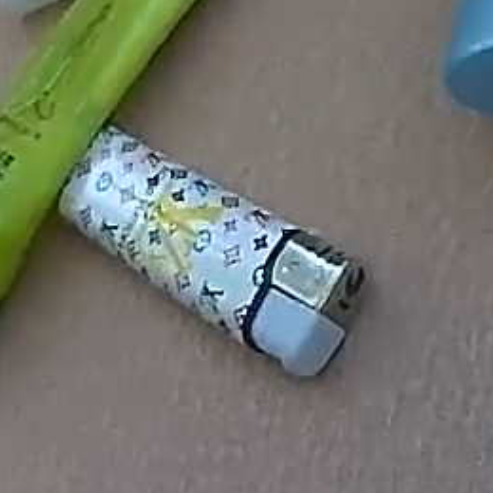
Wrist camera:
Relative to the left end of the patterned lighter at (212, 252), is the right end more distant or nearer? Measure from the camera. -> nearer
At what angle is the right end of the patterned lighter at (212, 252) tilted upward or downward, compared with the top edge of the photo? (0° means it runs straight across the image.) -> 34 degrees downward
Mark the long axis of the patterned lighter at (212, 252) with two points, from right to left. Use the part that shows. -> (347, 339) and (80, 162)
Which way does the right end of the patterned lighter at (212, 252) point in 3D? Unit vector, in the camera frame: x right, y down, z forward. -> x=0.63, y=0.38, z=-0.68
